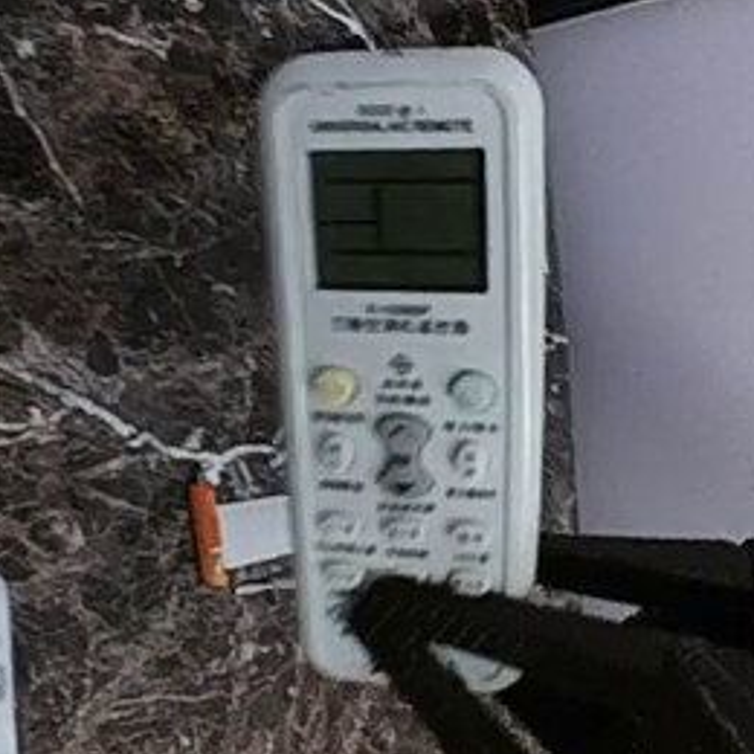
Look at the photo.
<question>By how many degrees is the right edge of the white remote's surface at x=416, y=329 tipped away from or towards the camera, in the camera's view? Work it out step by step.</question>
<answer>Normal (right, down, forward): [-0.15, 0.42, -0.90]
Result: 7 deg towards</answer>
